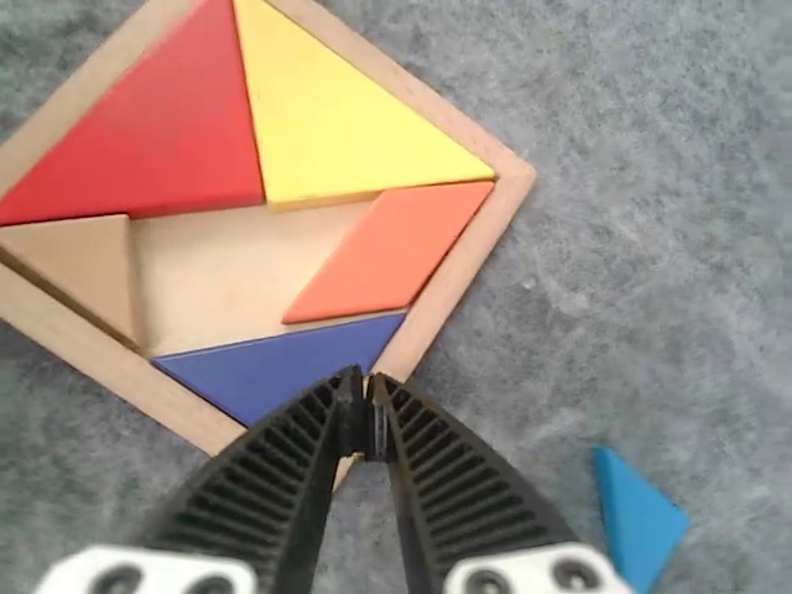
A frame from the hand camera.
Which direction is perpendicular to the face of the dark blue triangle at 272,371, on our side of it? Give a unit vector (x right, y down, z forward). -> [0.17, -0.21, -0.96]
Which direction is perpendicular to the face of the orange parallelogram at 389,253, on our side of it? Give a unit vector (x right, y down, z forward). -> [0.18, -0.17, -0.97]
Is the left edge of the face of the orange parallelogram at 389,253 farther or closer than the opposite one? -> closer
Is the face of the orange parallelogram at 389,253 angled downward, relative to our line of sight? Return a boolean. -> false
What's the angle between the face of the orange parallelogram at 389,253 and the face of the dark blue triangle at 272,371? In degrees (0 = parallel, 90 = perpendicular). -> 2°
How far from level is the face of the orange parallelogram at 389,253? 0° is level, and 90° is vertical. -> 1°
